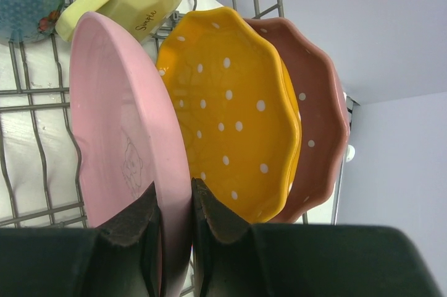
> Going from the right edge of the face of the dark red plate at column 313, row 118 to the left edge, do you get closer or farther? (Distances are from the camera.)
Farther.
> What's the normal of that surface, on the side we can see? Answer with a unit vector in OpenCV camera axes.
[-0.76, 0.14, -0.63]
